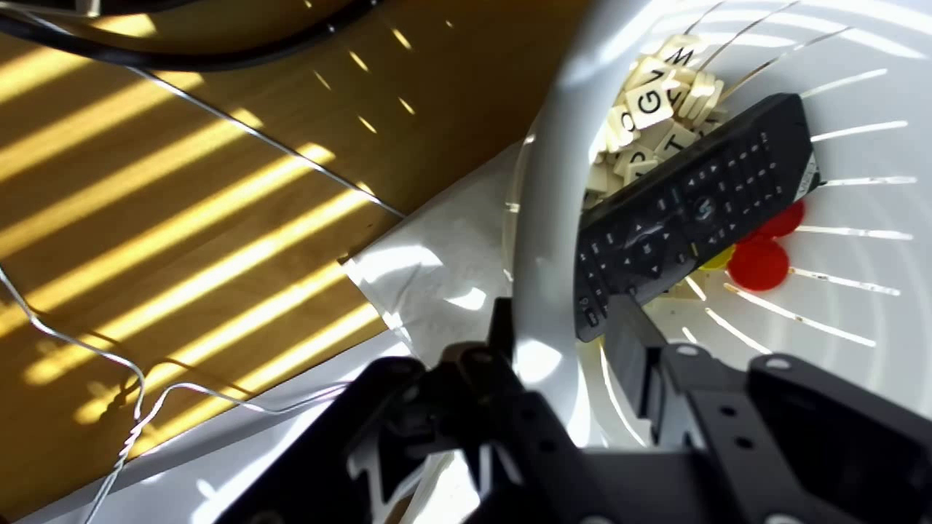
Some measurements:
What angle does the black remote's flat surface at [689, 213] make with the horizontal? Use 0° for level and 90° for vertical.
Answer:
1°
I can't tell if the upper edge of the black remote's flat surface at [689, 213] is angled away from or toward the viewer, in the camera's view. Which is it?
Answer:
toward the viewer
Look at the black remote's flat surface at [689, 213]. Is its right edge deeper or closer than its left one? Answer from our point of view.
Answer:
deeper
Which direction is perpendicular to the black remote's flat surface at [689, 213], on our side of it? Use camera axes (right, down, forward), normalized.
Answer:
x=0.27, y=0.20, z=-0.94
